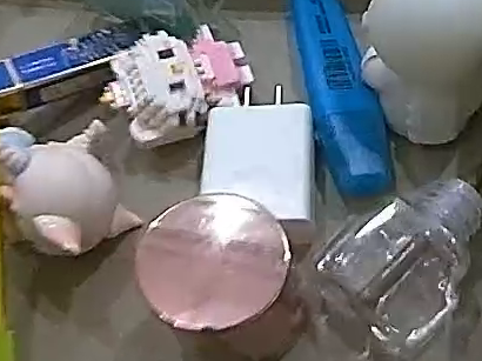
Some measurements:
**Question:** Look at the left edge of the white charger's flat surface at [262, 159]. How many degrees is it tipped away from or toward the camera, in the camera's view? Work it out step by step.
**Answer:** Normal (right, down, forward): [-0.14, -0.49, -0.86]
Result: 8° away from the camera

